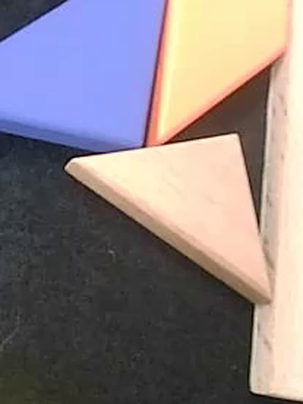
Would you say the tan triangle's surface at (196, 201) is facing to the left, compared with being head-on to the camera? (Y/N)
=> N
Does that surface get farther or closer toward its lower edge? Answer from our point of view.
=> Closer.
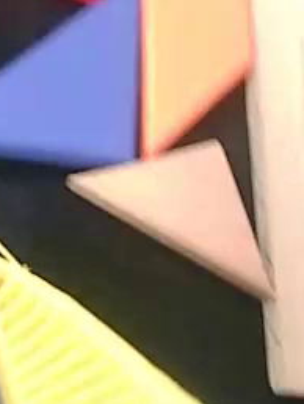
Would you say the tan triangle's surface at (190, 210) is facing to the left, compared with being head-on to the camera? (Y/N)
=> N
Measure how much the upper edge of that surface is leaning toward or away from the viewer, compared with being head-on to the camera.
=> 11 degrees away.
